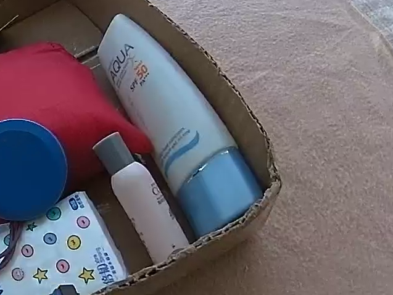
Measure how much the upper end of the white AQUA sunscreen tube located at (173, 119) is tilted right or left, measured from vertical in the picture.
34 degrees left
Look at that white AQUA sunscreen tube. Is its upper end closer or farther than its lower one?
farther
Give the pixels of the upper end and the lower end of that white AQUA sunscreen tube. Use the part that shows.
(103, 25) and (233, 220)
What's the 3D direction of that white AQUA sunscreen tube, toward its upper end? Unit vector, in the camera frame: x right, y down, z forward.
(-0.50, -0.76, 0.41)
